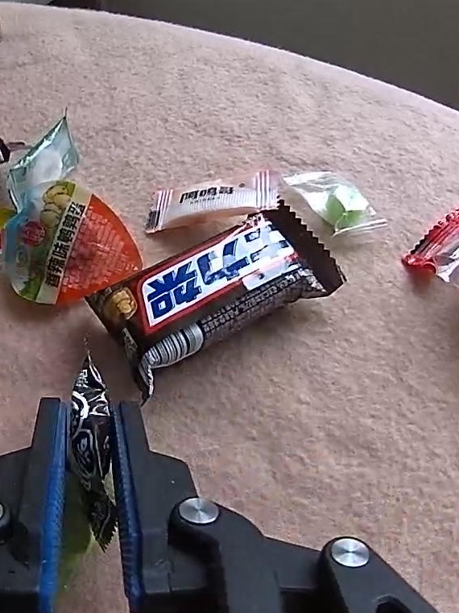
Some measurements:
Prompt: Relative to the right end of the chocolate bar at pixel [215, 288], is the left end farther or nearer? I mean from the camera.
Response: Nearer

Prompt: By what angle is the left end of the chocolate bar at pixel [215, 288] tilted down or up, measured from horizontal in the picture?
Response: 27° down

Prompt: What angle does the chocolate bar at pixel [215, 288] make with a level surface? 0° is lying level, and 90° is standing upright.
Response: 1°

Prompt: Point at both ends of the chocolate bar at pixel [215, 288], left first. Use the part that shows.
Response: [107, 343] and [322, 231]

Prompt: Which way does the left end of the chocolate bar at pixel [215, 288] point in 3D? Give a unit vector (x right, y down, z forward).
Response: x=-0.81, y=0.43, z=-0.40

